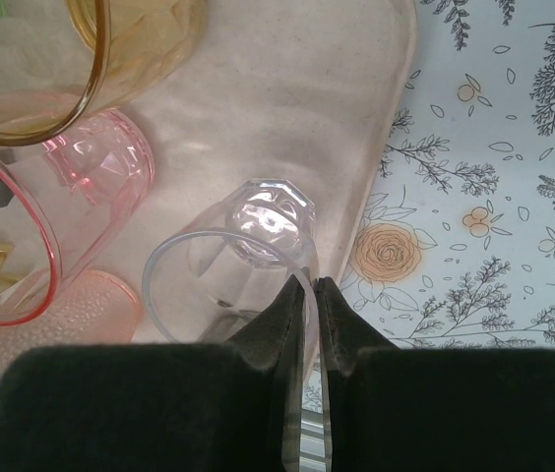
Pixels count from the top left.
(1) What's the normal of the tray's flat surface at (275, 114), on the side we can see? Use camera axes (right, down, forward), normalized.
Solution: [-0.23, 0.46, -0.86]
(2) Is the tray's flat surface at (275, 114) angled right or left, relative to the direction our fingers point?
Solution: left
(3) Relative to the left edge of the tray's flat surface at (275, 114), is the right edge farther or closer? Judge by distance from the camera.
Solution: closer
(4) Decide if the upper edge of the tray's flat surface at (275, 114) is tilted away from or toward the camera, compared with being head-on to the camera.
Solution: toward
